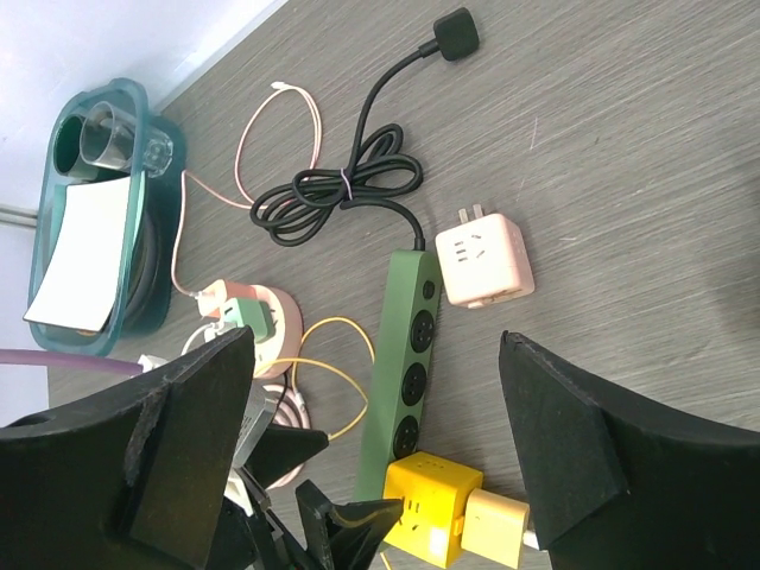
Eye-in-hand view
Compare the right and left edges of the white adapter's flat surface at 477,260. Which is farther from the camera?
left
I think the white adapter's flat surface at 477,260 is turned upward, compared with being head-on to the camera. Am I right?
yes
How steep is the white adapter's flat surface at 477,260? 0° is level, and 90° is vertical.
1 degree
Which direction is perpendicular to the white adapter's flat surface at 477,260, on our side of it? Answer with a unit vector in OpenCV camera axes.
[-0.53, -0.09, -0.85]
